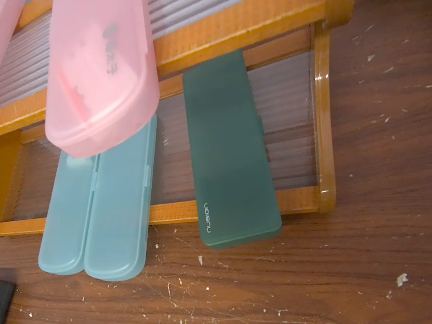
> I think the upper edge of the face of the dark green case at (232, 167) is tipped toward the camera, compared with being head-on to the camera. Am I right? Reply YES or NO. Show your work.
Normal (right, down, forward): (-0.29, -0.51, -0.81)
Result: NO
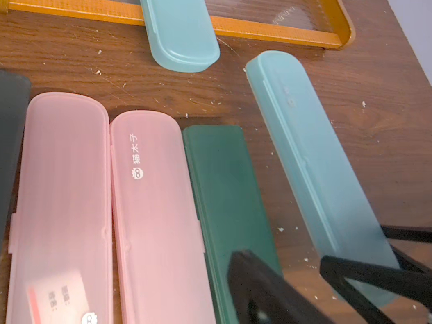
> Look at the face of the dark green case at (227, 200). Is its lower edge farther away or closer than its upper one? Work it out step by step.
Normal (right, down, forward): (0.63, -0.20, -0.74)
Result: closer
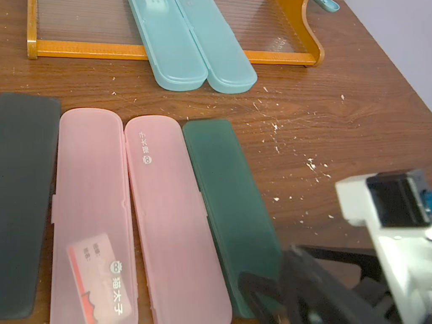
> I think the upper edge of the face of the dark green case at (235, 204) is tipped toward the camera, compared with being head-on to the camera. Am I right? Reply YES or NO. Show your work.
Normal (right, down, forward): (0.46, -0.38, -0.80)
Result: NO
